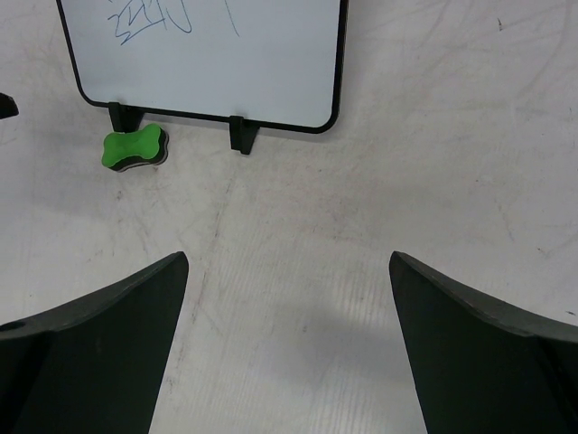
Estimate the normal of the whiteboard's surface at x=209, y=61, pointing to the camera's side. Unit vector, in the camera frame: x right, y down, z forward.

(-0.39, 0.41, -0.83)

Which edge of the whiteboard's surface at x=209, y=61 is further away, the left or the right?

left

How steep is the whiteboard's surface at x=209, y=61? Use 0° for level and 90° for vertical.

40 degrees

